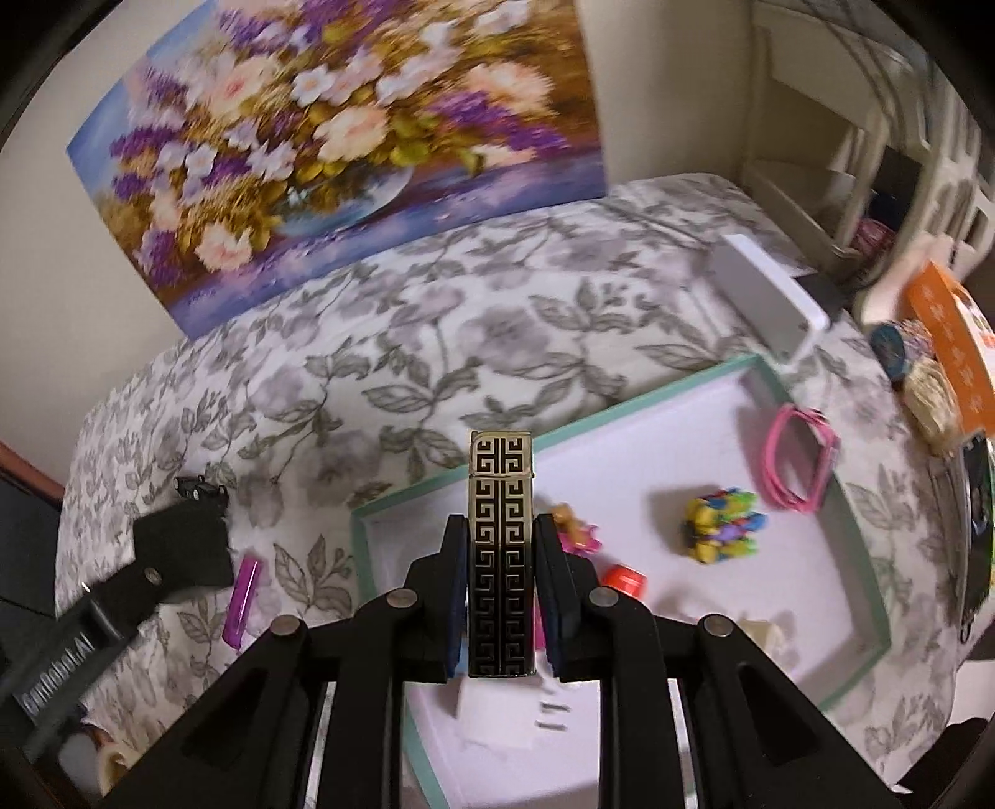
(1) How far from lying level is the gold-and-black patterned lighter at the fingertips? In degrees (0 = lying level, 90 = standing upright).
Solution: 5°
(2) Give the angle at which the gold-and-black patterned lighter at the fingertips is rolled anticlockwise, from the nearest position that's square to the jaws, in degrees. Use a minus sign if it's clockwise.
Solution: -1
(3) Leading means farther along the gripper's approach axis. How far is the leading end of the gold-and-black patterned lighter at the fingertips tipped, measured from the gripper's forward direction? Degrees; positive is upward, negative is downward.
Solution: 54
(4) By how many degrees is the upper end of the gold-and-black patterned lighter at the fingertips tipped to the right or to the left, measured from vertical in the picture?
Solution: 0°
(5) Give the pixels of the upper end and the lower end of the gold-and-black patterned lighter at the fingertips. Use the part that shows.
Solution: (x=499, y=431) and (x=497, y=678)
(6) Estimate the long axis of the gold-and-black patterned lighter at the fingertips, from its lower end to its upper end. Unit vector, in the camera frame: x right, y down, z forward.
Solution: (0.01, -0.91, 0.41)
